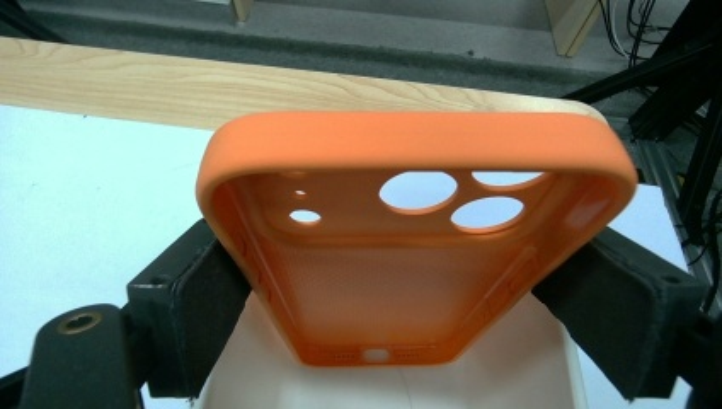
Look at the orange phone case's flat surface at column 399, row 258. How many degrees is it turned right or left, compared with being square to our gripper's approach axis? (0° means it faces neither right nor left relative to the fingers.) 0 degrees
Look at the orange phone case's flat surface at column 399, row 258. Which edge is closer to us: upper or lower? Upper
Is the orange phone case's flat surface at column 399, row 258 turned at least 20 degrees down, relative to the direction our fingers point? Yes
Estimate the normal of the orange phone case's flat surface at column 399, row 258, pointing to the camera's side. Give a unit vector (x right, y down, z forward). [0.01, 0.80, -0.60]
